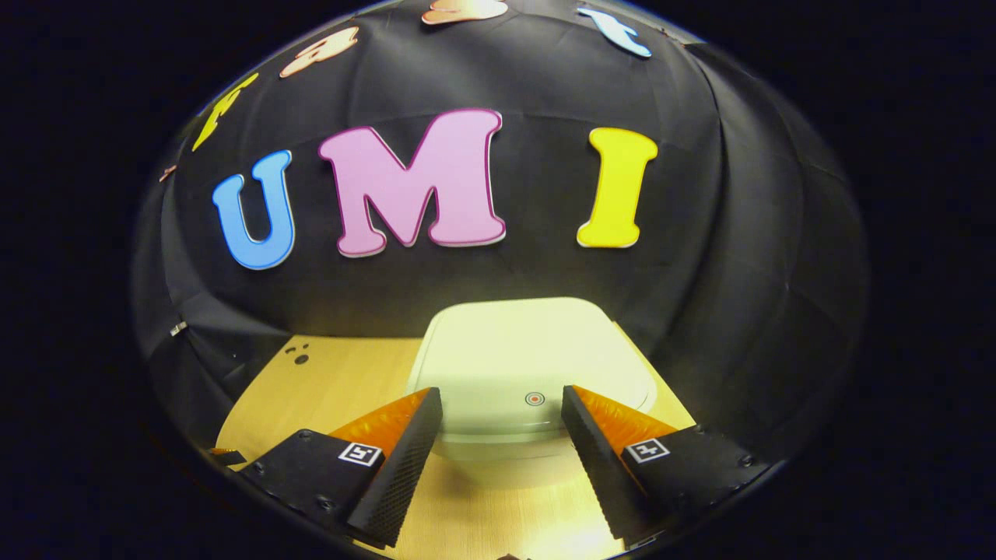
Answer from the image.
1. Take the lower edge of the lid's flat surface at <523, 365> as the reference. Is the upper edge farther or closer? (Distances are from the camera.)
farther
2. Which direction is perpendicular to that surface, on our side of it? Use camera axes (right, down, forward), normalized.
x=-0.06, y=-0.92, z=-0.40
